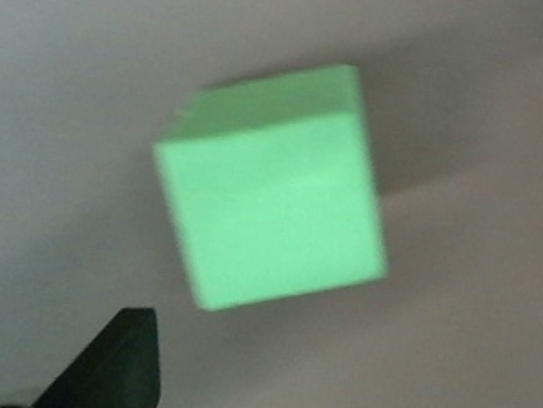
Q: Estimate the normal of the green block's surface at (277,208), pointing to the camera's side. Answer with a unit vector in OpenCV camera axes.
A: [-0.07, 0.45, -0.89]
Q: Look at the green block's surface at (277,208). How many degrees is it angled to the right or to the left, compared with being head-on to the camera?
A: 4 degrees left
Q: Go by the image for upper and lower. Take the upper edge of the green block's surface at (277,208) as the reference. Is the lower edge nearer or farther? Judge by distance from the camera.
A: farther
